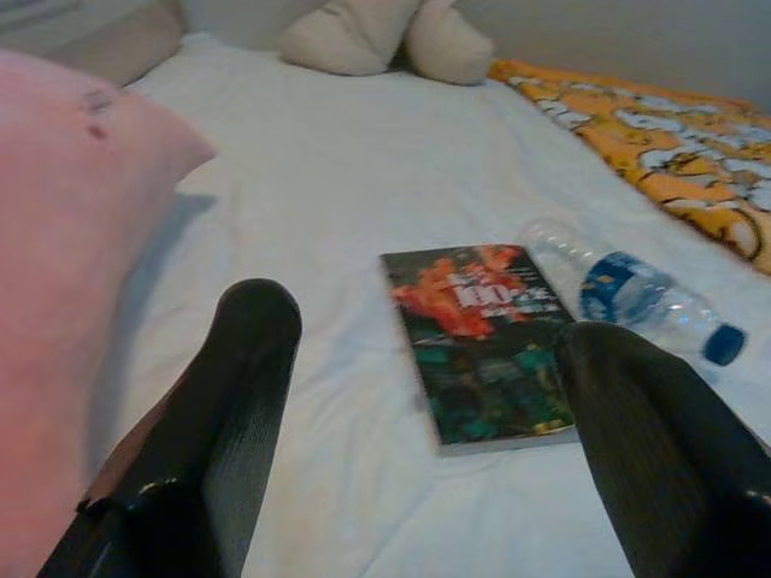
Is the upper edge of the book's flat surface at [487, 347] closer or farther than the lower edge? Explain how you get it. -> Normal (right, down, forward): [0.05, -0.78, -0.63]
Result: farther
